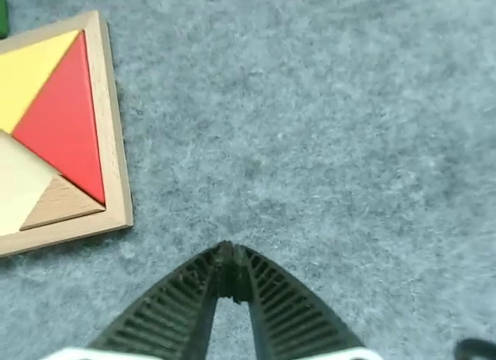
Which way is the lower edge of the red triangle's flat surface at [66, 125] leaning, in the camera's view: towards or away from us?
towards us

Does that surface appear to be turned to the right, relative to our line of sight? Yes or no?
no

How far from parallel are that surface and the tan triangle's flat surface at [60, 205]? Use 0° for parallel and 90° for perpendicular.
2 degrees

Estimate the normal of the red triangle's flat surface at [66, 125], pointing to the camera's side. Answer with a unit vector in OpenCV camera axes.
[-0.19, -0.16, -0.97]

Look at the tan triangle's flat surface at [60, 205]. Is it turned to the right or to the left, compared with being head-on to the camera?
to the left

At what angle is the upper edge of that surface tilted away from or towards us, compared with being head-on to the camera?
away from us by 5 degrees

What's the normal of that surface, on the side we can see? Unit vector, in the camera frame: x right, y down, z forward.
[-0.20, -0.13, -0.97]

